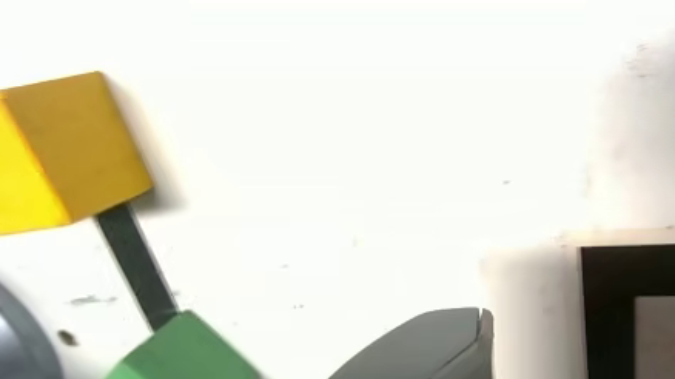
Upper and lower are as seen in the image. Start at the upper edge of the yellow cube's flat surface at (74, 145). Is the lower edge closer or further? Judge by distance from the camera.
Closer

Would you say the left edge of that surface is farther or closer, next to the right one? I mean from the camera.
Closer

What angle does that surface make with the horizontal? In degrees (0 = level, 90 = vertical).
90°

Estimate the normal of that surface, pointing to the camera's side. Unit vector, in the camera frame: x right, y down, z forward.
x=0.85, y=-0.16, z=-0.50

